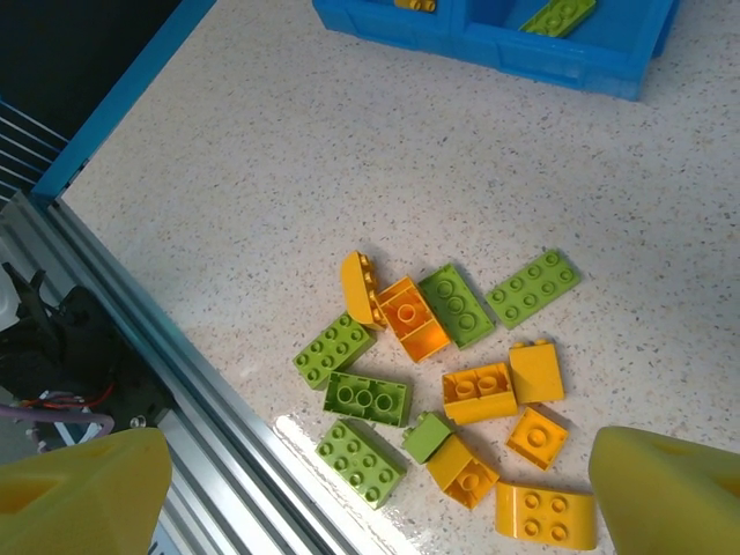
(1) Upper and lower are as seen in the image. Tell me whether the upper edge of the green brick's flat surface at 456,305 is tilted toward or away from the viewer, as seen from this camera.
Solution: Away.
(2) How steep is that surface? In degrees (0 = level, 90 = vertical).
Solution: 2 degrees.
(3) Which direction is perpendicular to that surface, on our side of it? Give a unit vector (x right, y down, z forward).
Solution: [-0.31, -0.30, -0.90]
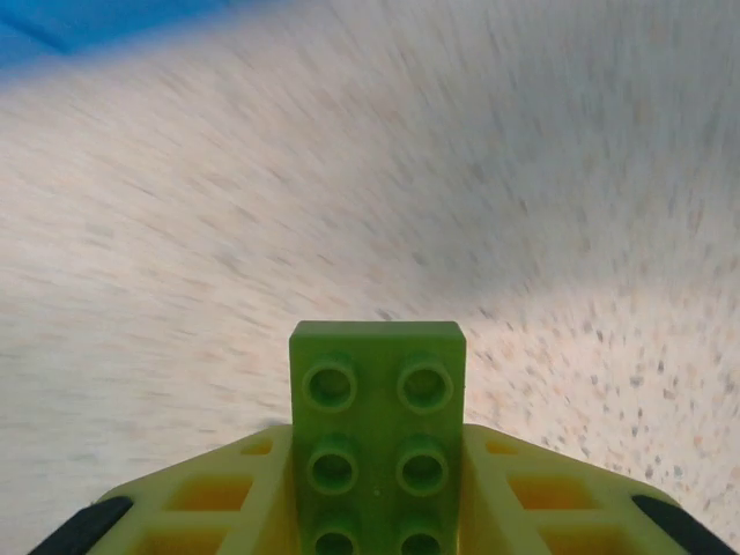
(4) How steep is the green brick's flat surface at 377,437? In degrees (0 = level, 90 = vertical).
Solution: 9 degrees.
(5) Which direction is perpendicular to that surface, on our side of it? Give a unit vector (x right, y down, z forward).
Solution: [-0.04, 0.08, -1.00]
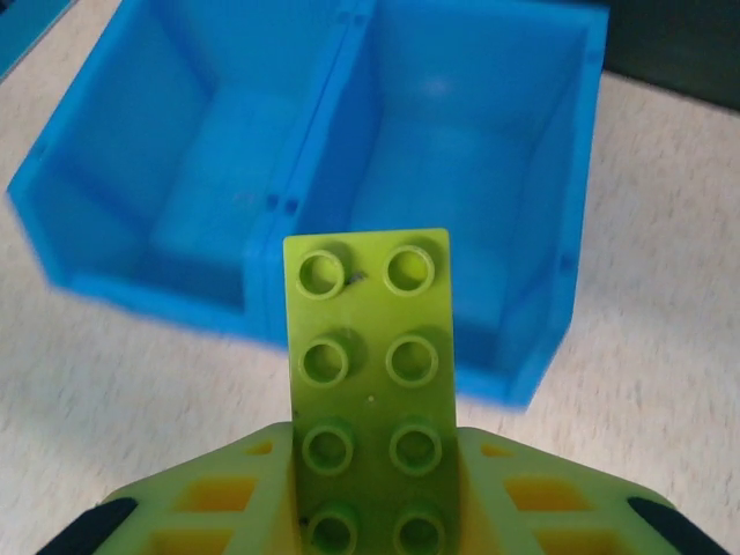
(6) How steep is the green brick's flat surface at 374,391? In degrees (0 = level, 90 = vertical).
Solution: 17 degrees.
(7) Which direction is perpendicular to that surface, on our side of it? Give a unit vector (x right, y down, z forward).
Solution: [-0.06, -0.04, -1.00]
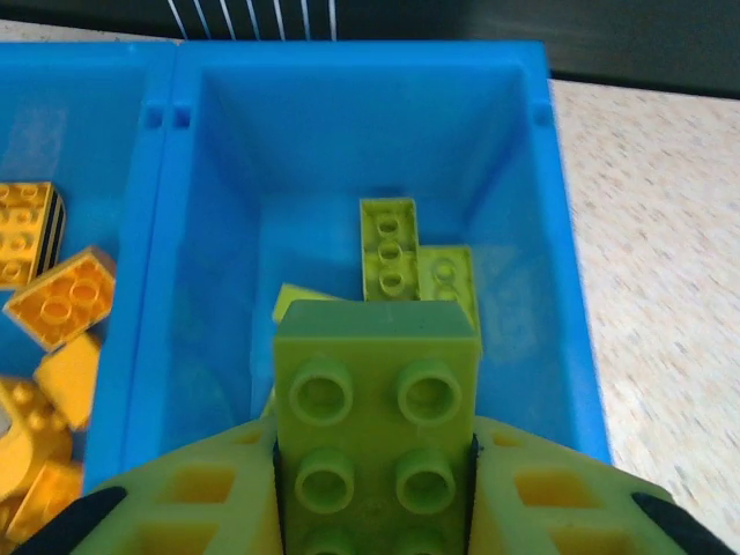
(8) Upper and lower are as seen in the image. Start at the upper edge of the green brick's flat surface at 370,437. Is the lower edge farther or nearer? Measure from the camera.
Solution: Farther.
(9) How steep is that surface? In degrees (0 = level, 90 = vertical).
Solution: 31 degrees.
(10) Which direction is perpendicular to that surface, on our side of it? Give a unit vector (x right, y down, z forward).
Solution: [0.01, 0.24, -0.97]
